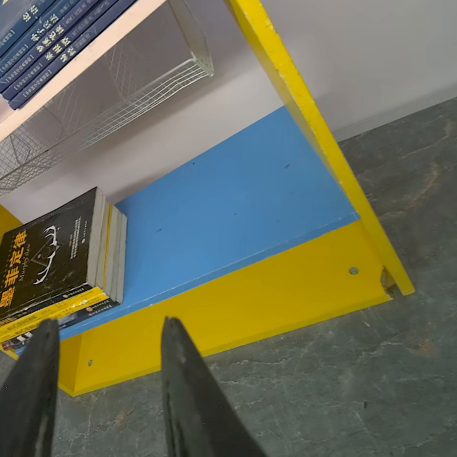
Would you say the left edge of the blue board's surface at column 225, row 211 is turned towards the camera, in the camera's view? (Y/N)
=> N
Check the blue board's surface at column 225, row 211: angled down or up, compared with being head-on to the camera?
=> up
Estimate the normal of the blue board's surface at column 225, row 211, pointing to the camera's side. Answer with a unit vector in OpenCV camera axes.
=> (-0.45, -0.55, -0.70)
